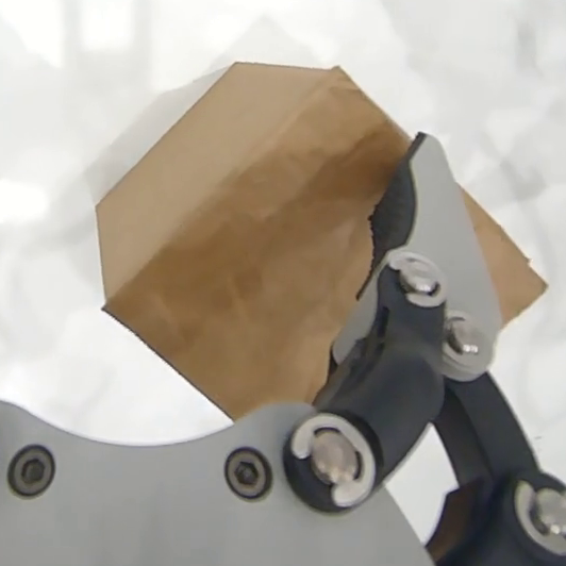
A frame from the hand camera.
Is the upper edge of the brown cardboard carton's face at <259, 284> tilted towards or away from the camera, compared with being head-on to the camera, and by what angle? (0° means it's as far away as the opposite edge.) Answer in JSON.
{"direction": "towards", "degrees": 25}

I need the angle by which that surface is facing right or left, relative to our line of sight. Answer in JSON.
{"direction": "right", "degrees": 19}

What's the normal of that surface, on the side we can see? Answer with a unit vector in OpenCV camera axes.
[0.34, 0.39, -0.85]

